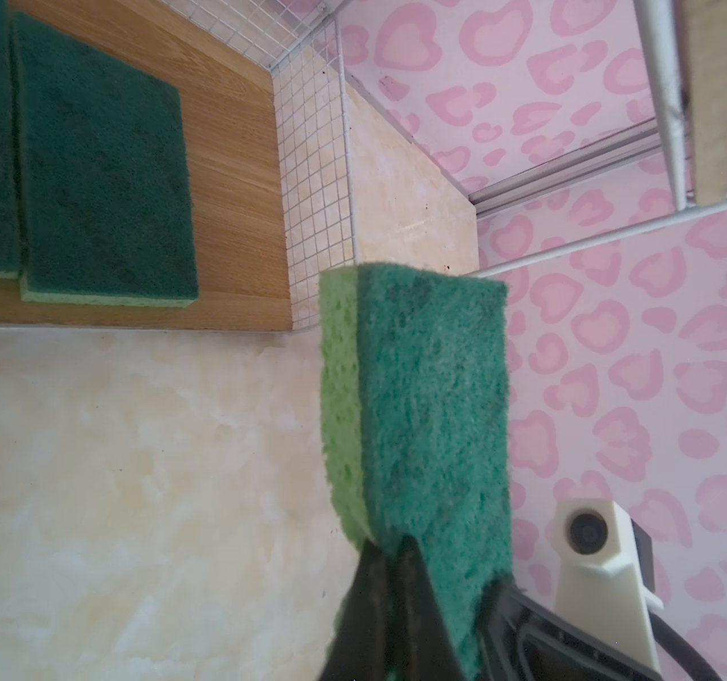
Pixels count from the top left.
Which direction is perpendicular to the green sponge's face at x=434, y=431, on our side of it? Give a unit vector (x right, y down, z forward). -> (0.69, 0.01, -0.72)
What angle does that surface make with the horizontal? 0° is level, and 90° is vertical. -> 10 degrees
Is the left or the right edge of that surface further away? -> The right edge
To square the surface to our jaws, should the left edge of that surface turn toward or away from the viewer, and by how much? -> Turn it 47 degrees away from the viewer
